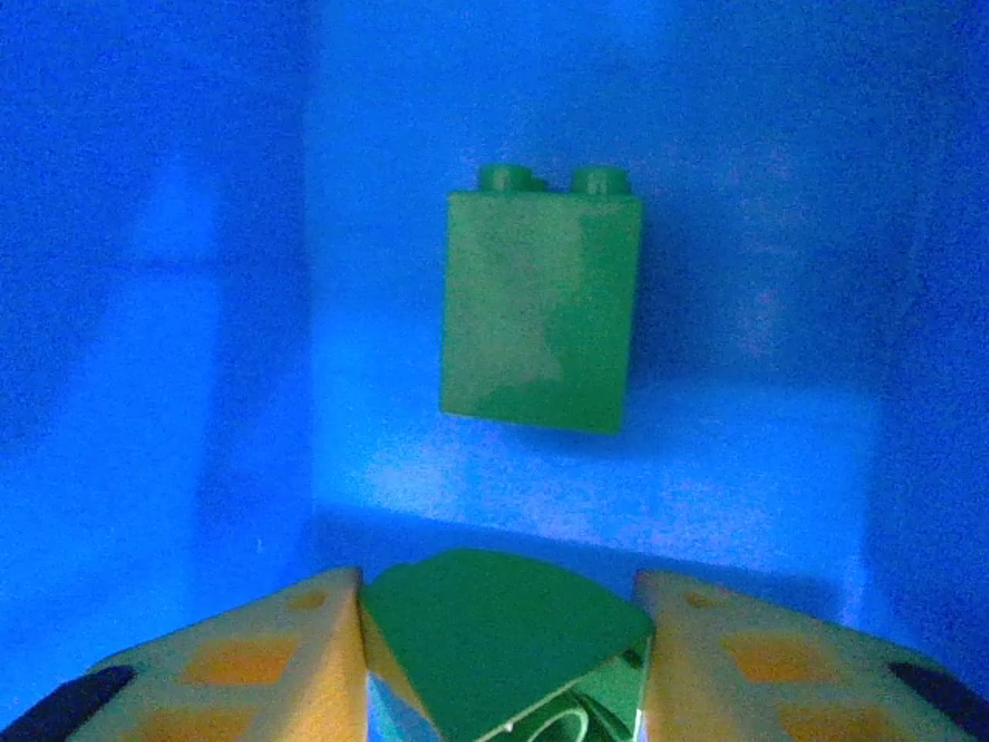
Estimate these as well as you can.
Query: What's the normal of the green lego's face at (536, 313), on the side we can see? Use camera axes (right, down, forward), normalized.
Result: [-0.25, 0.16, -0.96]
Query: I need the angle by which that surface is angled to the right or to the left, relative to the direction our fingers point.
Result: to the left by 14 deg
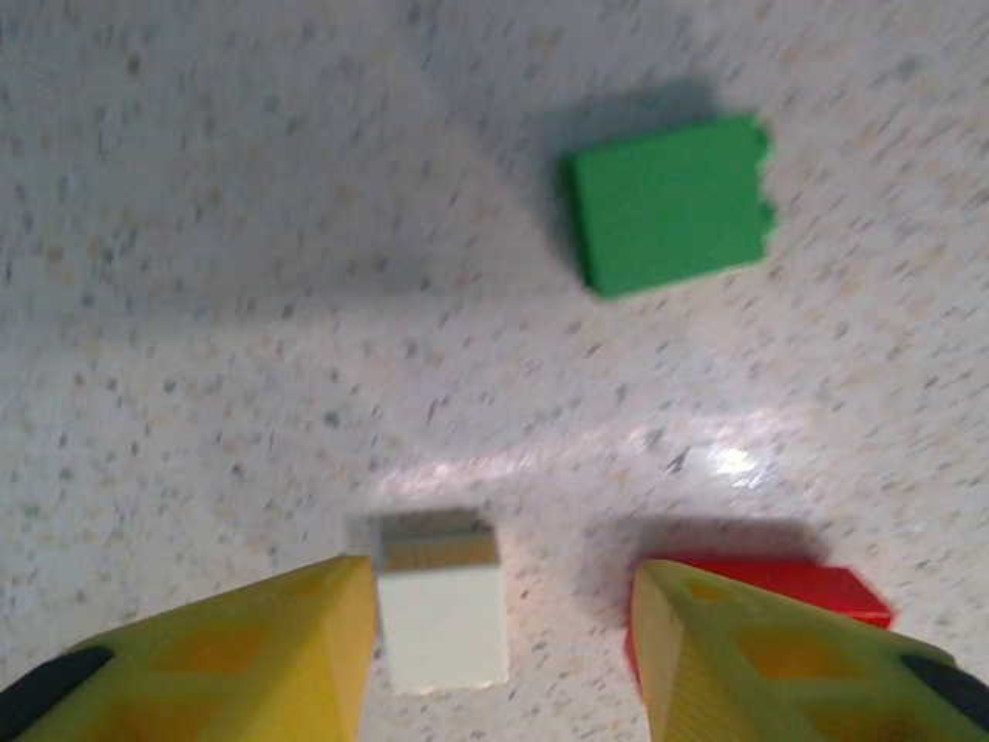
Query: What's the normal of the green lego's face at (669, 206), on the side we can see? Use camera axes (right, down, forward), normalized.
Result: [0.08, 0.32, -0.95]
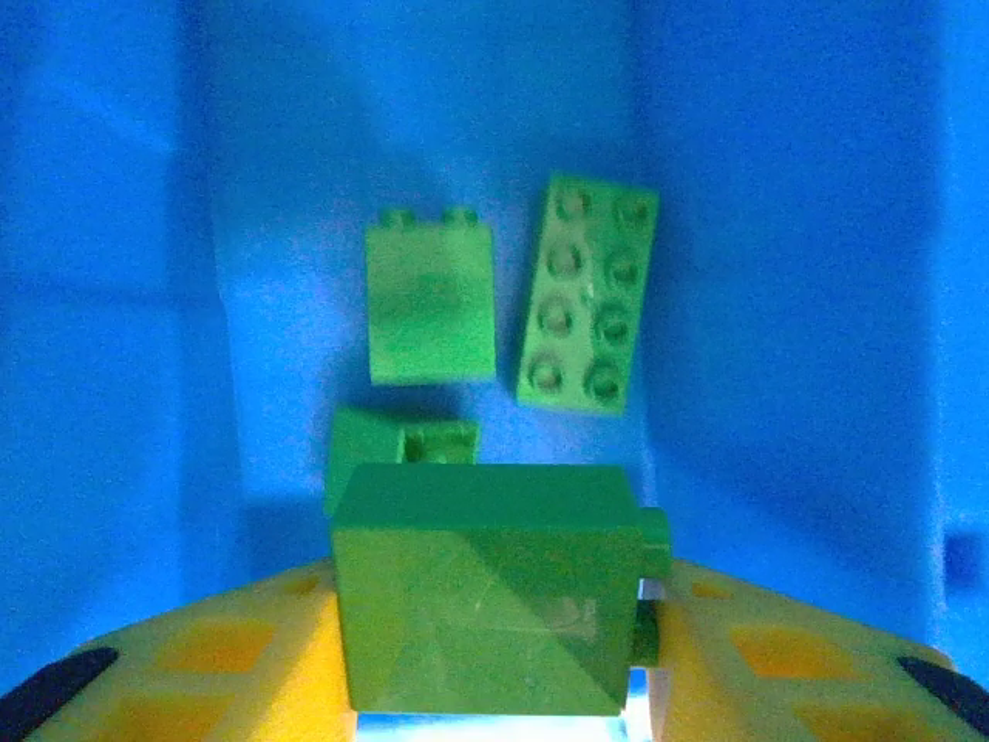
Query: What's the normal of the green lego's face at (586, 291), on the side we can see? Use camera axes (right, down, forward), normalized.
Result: [0.11, 0.10, -0.99]
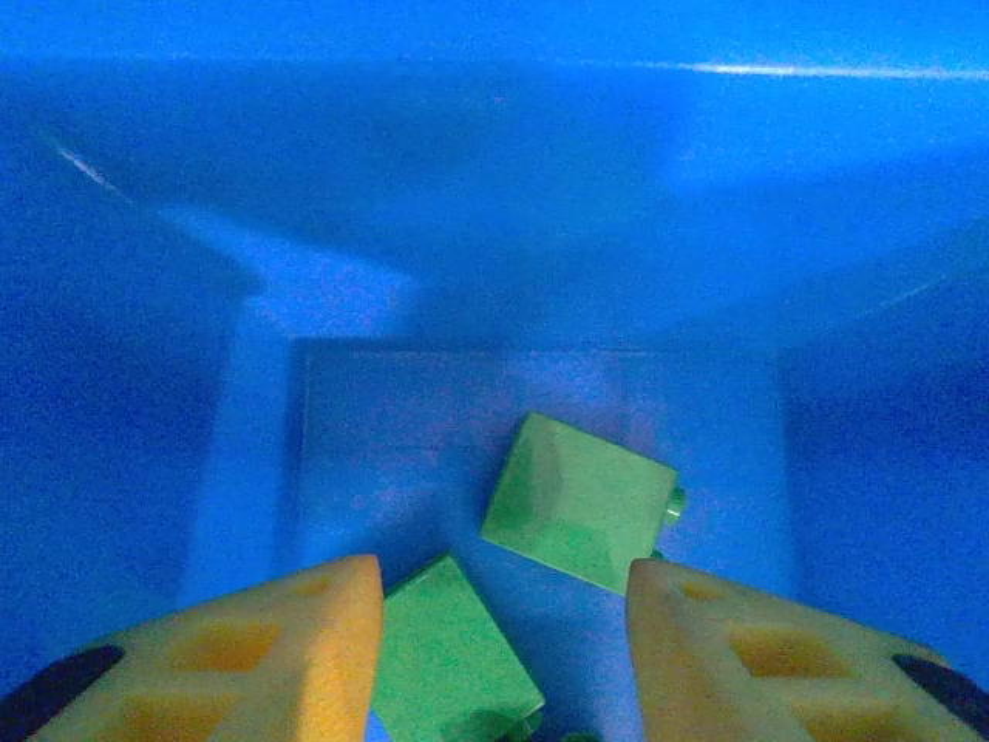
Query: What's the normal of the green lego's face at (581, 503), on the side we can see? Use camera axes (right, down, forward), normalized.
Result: [0.00, -0.19, -0.98]
